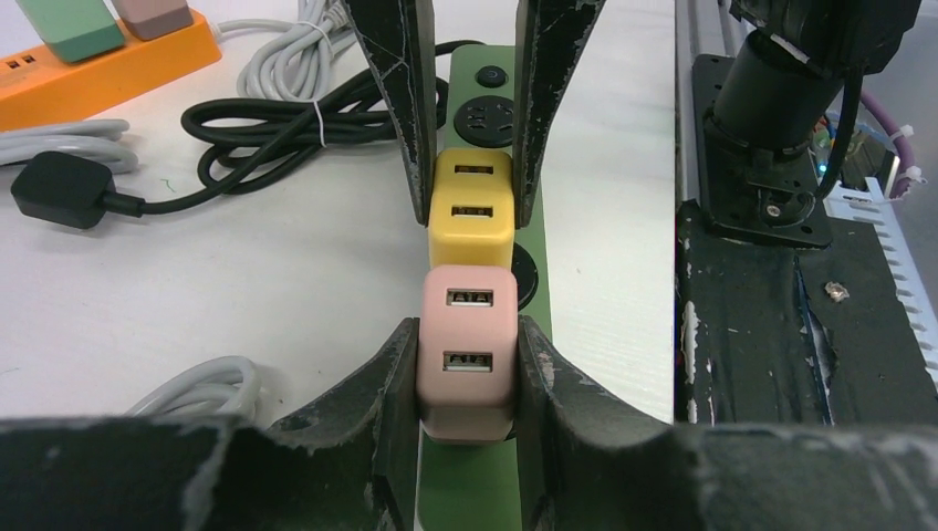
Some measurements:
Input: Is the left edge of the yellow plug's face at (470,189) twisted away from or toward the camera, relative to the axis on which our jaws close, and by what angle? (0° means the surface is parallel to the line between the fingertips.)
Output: toward by 1°
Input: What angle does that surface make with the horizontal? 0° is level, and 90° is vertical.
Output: 6°
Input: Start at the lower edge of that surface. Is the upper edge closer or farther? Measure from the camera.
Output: farther
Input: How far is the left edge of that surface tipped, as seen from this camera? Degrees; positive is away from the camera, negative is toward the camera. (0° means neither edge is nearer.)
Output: -1
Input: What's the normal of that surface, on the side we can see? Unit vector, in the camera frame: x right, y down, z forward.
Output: [0.01, -0.52, -0.85]
